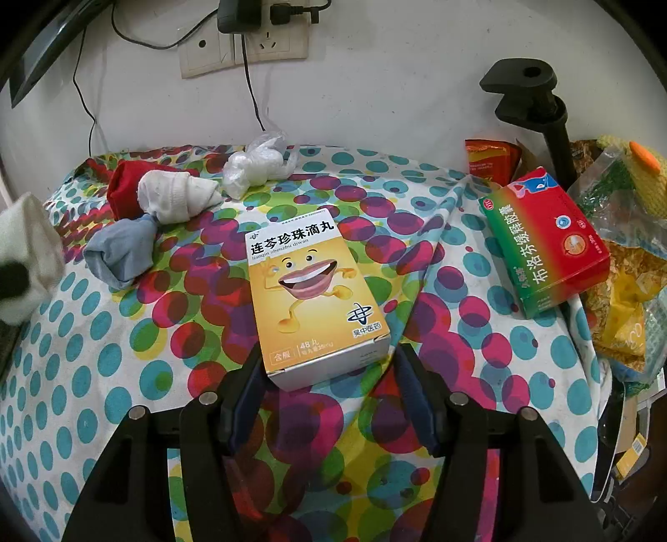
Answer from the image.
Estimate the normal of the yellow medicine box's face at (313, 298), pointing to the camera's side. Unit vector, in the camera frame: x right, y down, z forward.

[-0.09, -0.63, -0.77]

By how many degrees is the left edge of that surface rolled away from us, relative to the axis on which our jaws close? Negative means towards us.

6

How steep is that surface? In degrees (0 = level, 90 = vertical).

6°.

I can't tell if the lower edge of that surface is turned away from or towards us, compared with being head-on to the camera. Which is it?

Towards.

